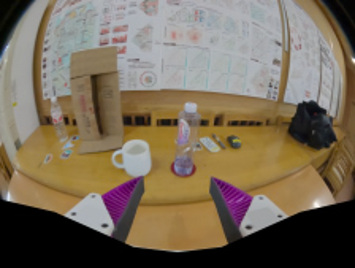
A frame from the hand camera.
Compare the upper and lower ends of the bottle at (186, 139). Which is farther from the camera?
the lower end
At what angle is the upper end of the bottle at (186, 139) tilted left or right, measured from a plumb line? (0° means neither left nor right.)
0 degrees
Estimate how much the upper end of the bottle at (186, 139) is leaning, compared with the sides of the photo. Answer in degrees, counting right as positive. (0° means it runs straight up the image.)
7
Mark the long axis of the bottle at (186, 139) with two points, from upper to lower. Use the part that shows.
(190, 103) and (182, 175)
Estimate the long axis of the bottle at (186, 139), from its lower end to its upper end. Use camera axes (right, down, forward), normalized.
[0.06, -0.86, -0.51]
